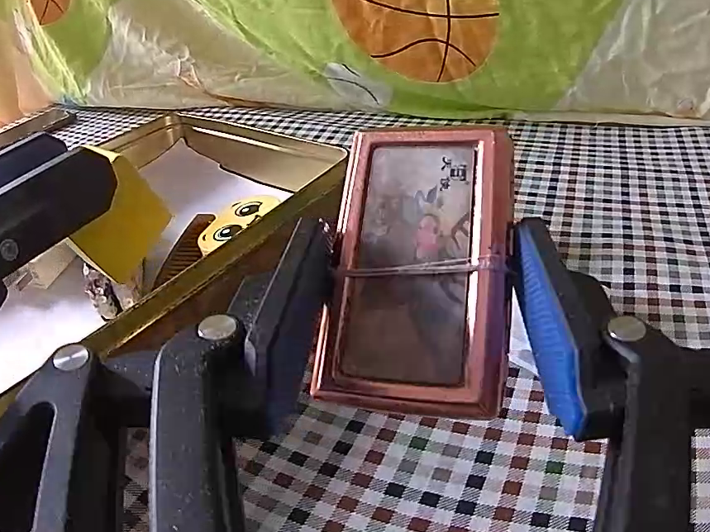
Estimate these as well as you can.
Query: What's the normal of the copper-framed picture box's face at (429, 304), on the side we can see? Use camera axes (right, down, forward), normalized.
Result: (-0.30, -0.29, -0.91)
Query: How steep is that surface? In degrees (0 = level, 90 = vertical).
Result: 36 deg
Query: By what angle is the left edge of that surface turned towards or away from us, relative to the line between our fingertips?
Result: 12 deg away from us
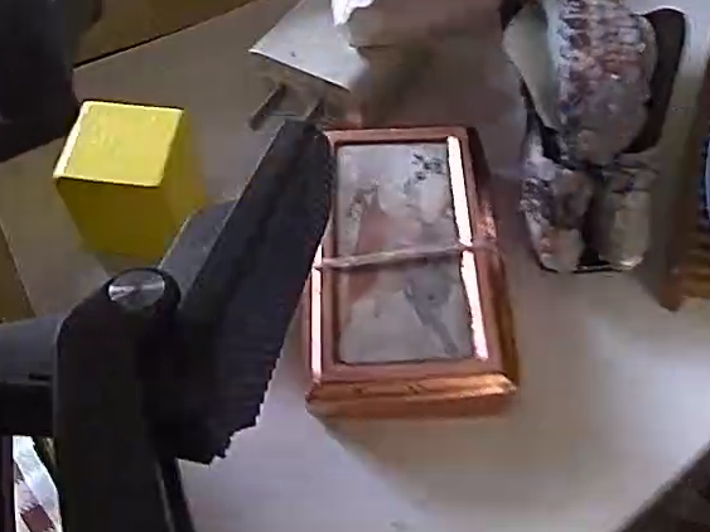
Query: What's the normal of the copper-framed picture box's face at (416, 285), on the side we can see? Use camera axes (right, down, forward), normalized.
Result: (-0.09, -0.53, -0.85)
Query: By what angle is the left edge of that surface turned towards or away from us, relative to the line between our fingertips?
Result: 3 deg towards us
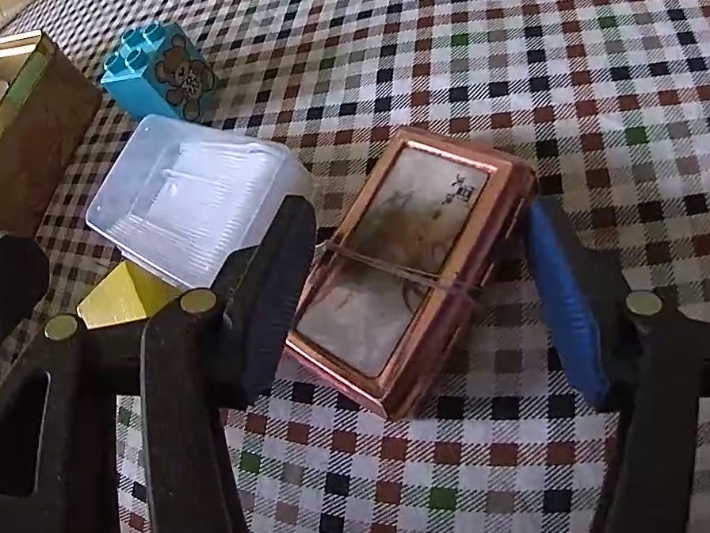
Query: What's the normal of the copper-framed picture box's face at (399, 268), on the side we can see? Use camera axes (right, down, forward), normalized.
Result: (-0.42, -0.31, -0.85)
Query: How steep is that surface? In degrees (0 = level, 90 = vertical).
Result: 2 deg
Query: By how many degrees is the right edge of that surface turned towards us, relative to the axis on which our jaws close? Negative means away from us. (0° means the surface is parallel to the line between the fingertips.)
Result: 19
